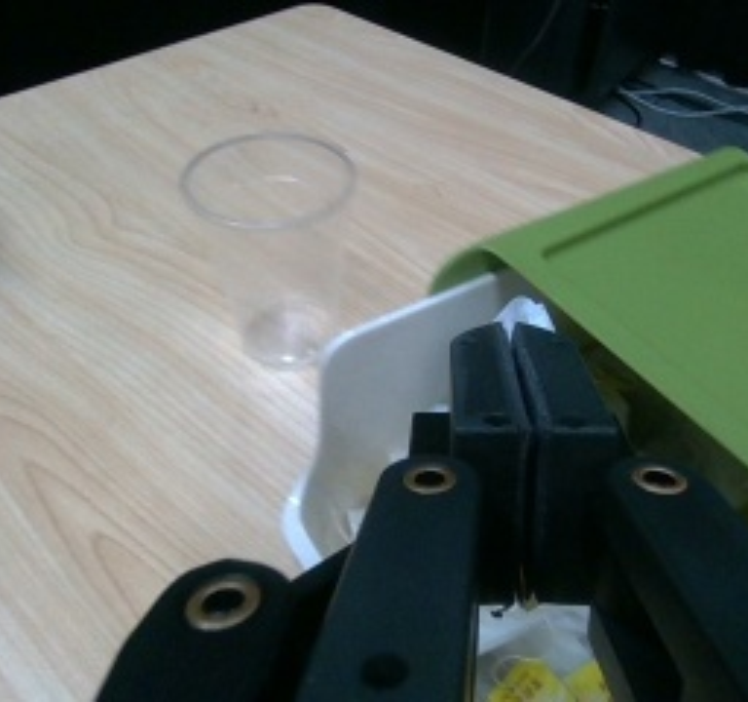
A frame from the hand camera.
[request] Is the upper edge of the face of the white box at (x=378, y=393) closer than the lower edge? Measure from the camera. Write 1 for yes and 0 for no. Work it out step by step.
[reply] Normal (right, down, forward): (0.45, 0.61, -0.65)
Result: 1
